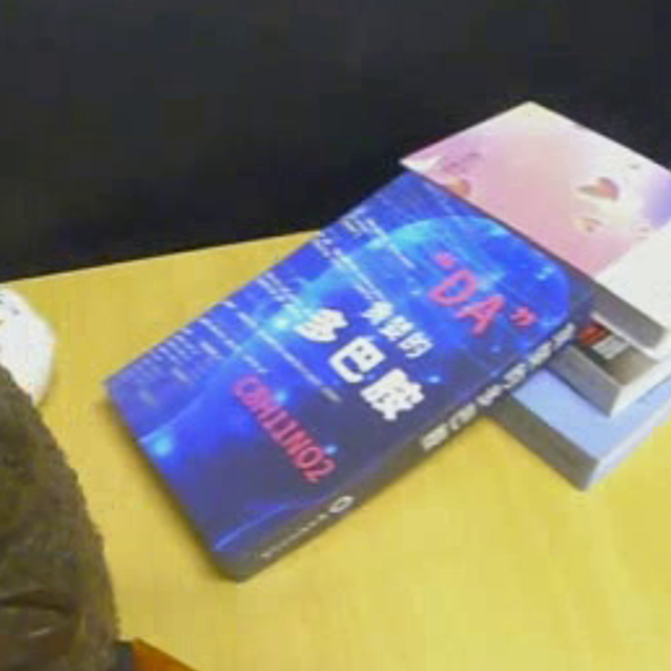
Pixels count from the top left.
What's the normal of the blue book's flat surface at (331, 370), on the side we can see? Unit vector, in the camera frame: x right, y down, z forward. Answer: [-0.21, -0.58, -0.79]
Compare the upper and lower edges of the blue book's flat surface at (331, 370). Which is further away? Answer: the upper edge
